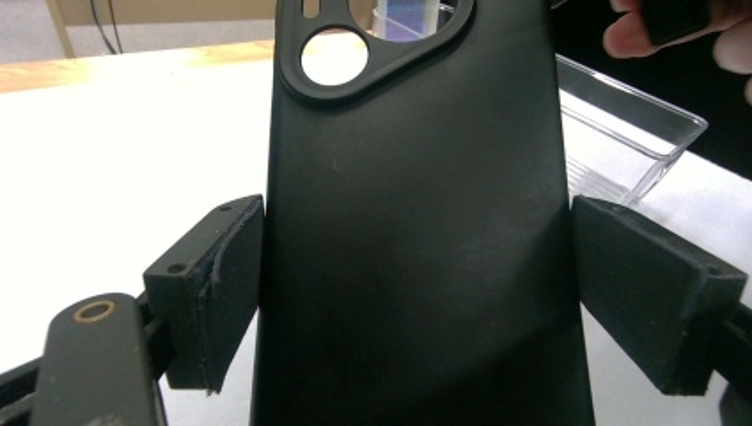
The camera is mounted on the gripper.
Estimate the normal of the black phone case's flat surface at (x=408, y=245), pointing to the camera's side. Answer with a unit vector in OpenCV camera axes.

(-0.05, -0.21, -0.98)

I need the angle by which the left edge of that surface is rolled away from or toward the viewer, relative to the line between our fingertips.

away by 3°

